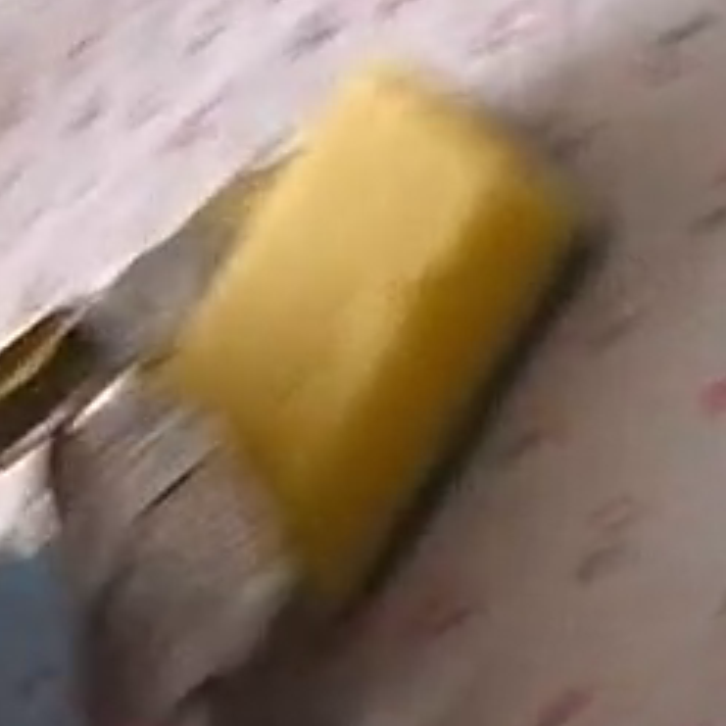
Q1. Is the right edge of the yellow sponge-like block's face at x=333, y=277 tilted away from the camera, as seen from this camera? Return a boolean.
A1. false

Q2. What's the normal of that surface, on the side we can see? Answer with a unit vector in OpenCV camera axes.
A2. (-0.72, -0.35, -0.60)

